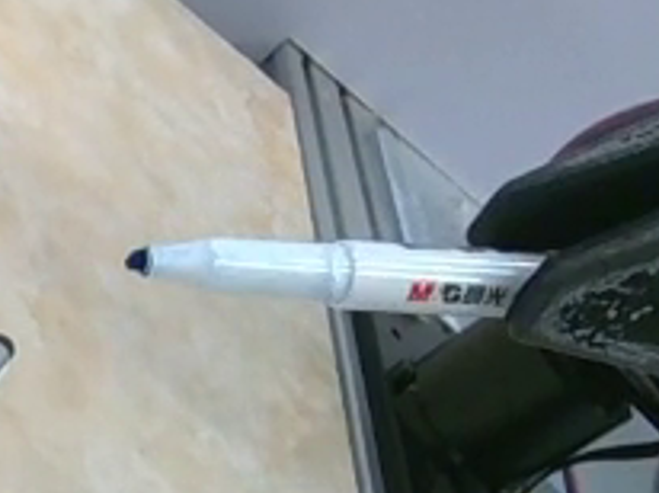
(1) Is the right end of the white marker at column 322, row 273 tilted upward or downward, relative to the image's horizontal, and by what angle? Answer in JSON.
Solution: {"direction": "down", "degrees": 5}
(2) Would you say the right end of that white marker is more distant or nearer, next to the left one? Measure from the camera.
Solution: more distant
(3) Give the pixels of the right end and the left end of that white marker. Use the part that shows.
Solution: column 535, row 292 and column 127, row 256
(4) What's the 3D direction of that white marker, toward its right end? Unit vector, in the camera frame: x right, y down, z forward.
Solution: x=0.92, y=0.10, z=0.38
